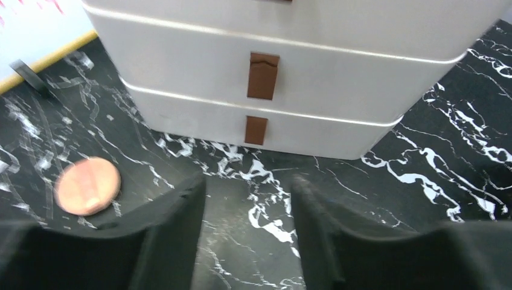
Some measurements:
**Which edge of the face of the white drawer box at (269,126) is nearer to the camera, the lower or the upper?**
Upper.

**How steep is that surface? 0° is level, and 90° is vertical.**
90°.

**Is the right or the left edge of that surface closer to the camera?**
Right.

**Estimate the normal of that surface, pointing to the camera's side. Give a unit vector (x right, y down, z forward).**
(-0.11, 0.88, -0.47)

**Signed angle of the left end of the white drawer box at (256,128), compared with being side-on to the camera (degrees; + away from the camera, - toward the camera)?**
-2

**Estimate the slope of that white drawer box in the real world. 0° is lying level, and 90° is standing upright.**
1°.

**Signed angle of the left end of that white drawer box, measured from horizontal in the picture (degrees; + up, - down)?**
9

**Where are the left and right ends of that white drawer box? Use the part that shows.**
(120,107) and (394,149)

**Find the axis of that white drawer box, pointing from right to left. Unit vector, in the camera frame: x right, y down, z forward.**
(-0.99, -0.15, -0.04)

